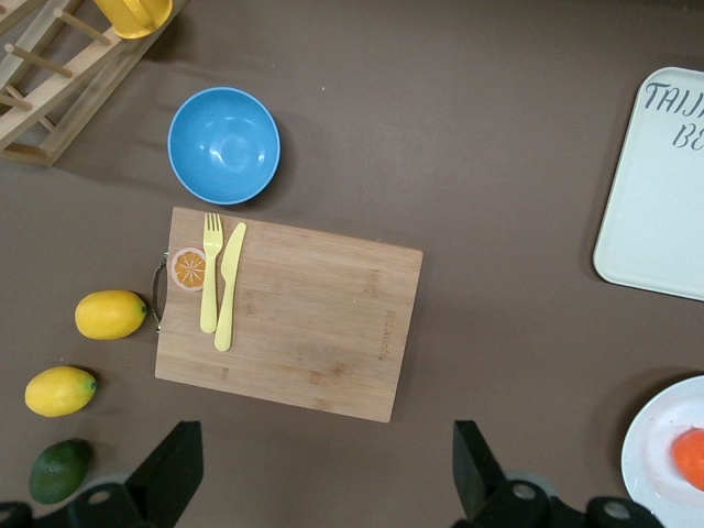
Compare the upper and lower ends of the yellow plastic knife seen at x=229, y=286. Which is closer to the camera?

the upper end

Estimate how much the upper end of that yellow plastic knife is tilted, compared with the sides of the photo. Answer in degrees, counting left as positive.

-6

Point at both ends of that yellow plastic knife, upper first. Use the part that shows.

x=236, y=221 and x=222, y=351

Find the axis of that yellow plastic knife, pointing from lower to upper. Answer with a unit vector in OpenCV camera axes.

(0.14, -0.98, -0.11)

